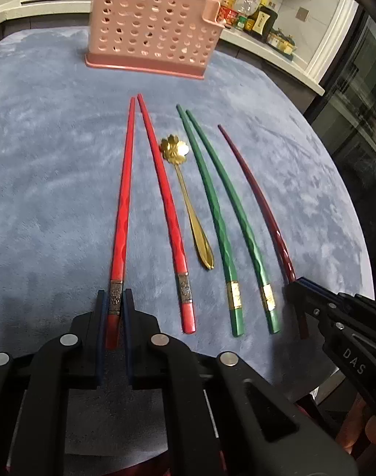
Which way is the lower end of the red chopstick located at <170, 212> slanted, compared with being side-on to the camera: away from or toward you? Toward me
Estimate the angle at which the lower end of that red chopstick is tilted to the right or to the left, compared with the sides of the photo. 12° to the right
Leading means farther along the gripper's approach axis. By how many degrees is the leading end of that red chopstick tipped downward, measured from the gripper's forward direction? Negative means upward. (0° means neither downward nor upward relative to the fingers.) -53
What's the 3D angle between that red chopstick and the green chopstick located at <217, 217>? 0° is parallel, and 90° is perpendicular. 2°
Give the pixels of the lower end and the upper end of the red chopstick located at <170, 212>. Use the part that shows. <190, 333> and <138, 93>
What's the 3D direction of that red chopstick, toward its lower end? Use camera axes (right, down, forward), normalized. (0.20, 0.92, -0.33)
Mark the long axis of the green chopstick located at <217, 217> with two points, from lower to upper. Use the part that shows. <238, 336> and <177, 104>
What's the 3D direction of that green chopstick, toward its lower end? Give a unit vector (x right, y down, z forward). (0.18, 0.92, -0.35)
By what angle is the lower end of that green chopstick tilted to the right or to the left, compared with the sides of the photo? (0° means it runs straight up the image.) 15° to the right
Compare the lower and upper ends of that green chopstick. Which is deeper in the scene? The upper end
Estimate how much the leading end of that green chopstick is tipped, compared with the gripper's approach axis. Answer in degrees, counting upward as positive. 52
